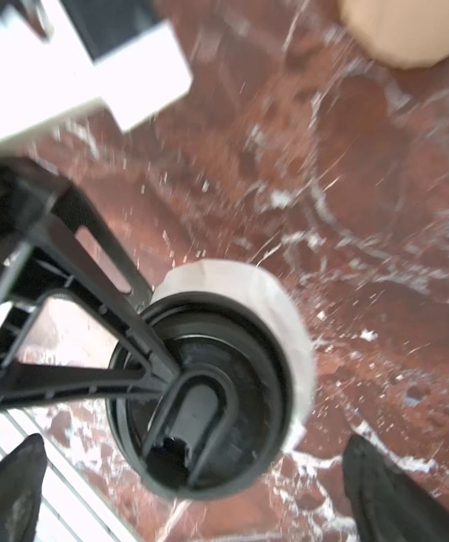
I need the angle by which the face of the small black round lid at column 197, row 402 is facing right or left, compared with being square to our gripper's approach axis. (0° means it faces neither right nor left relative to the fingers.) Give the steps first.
Normal (right, down, forward): [0.10, -0.03, -0.99]
Fingers: [-0.09, -0.44, 0.89]
Result: 0°
